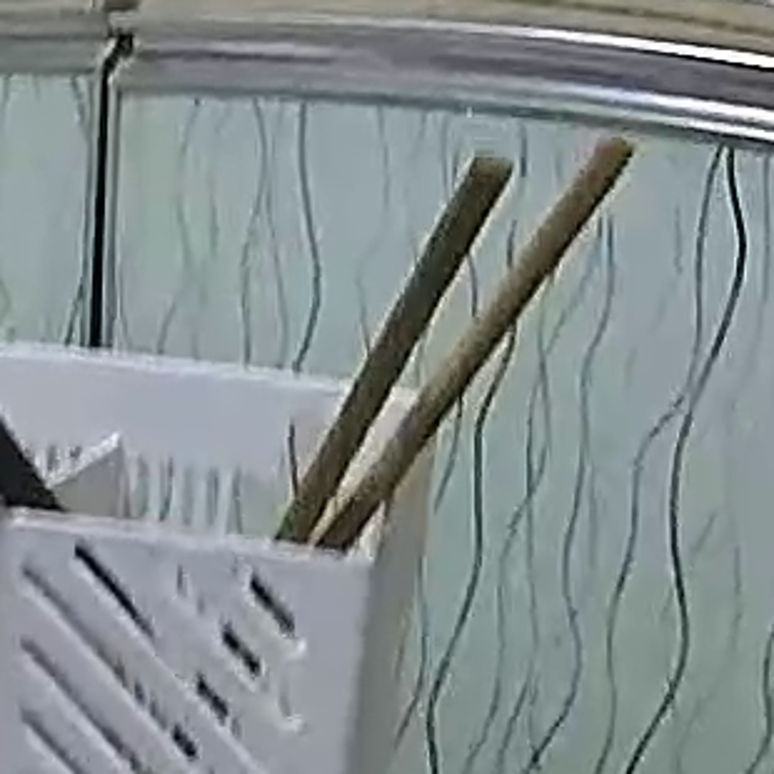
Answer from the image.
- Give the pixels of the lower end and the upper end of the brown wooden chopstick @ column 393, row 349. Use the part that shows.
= column 285, row 544 and column 500, row 155
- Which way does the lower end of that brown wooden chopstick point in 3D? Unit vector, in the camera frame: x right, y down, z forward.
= x=-0.41, y=0.74, z=0.54
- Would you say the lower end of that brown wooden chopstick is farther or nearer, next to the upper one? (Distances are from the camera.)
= Farther
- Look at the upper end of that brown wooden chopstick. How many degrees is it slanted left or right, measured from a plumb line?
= 20° right
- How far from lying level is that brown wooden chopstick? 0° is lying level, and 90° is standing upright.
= 60°
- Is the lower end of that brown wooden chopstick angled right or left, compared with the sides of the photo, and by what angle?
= 29° left
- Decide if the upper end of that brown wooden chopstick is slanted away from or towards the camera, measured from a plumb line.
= Towards the camera
